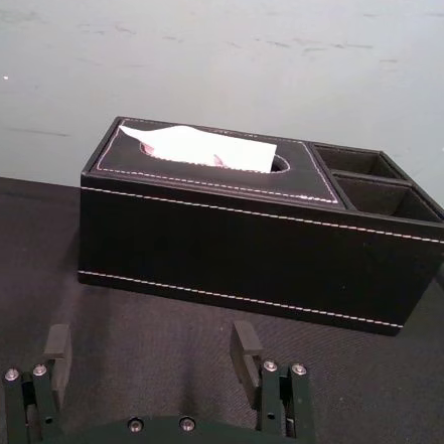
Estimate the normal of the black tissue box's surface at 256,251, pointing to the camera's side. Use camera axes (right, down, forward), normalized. x=0.04, y=0.53, z=-0.85
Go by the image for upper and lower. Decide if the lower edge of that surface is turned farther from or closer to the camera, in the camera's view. Farther
